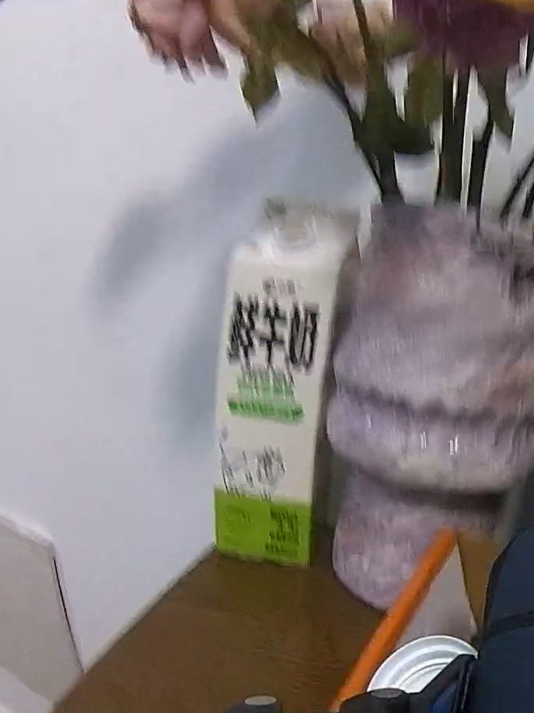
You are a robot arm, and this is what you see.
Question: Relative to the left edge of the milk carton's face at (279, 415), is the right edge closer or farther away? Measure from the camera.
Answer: closer

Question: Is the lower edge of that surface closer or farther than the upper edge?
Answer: farther

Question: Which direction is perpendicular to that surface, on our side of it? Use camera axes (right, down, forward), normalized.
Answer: [-0.32, 0.17, -0.93]

